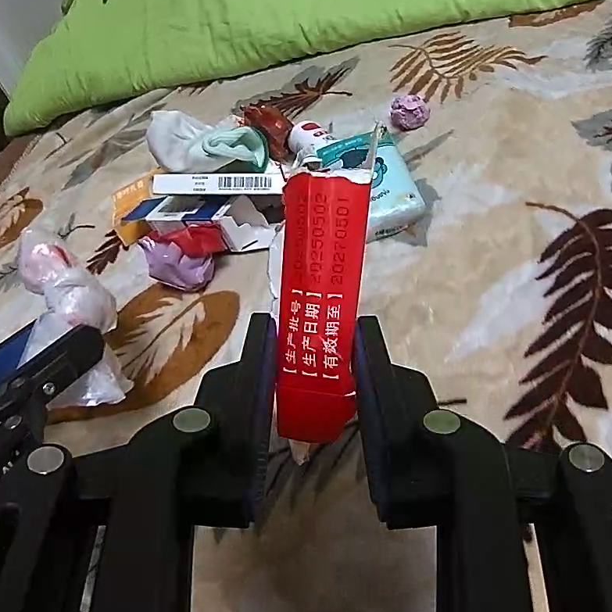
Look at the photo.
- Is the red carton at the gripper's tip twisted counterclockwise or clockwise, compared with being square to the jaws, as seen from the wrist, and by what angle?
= CW by 3°
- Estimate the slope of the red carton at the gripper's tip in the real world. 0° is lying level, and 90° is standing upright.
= 48°
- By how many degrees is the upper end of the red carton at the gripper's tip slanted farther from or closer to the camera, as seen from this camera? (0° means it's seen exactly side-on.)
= closer by 17°
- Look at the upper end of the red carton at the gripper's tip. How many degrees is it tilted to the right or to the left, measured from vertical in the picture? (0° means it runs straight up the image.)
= right by 3°
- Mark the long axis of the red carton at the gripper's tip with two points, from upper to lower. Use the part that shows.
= 327,167 and 311,442
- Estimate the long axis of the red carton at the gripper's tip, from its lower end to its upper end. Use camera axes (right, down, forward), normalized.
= (0.05, -0.96, -0.27)
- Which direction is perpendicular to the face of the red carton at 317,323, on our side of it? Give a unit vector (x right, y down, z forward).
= (-0.07, 0.28, -0.96)
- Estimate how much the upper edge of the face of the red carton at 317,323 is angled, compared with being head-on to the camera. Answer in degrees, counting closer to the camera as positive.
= 18
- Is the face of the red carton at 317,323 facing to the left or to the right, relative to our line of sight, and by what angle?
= left by 2°
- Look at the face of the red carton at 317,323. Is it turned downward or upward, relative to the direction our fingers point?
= up
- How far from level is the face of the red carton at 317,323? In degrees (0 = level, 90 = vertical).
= 57°
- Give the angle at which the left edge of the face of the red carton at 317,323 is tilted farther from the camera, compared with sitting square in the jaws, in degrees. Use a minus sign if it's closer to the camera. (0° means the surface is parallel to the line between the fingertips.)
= 3
